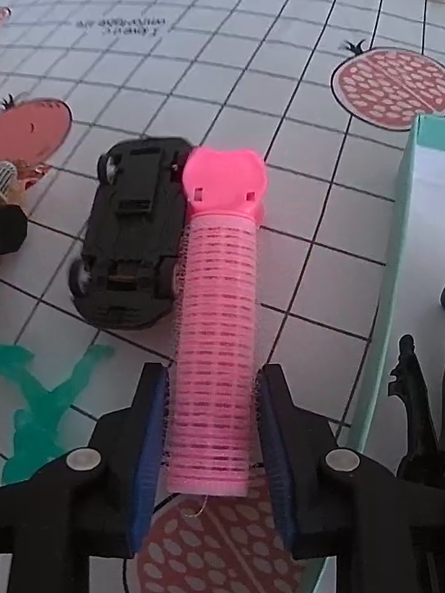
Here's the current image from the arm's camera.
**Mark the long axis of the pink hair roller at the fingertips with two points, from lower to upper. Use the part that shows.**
(202, 494) and (228, 148)

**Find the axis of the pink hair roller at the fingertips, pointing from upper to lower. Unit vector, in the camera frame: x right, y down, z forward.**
(-0.07, 0.95, -0.31)

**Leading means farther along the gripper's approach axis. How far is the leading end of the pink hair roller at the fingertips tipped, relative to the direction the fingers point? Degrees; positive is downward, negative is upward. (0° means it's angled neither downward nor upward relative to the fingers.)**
-53

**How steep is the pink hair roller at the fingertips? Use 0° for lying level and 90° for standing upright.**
6 degrees

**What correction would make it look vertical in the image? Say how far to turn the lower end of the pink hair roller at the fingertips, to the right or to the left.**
Turn it 4 degrees to the right

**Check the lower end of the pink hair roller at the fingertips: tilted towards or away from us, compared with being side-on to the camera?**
Towards us

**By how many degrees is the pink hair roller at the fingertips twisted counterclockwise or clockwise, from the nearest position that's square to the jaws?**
6 degrees clockwise

